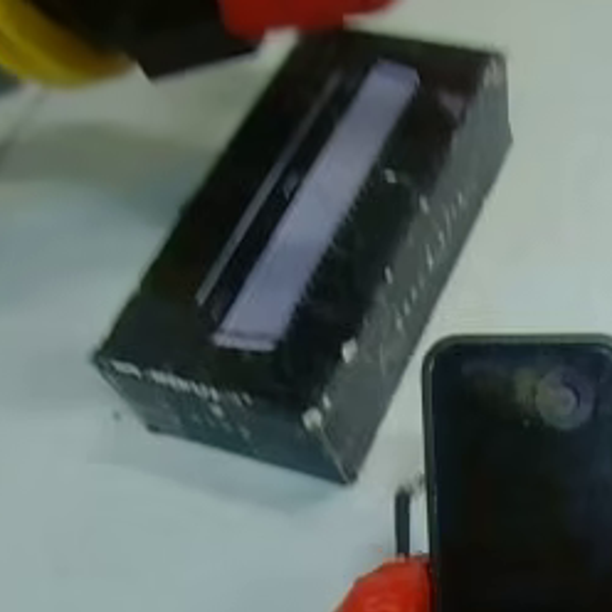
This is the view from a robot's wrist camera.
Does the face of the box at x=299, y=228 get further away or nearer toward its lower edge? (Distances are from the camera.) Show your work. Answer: Normal (right, down, forward): x=-0.27, y=-0.68, z=-0.69
Result: Nearer
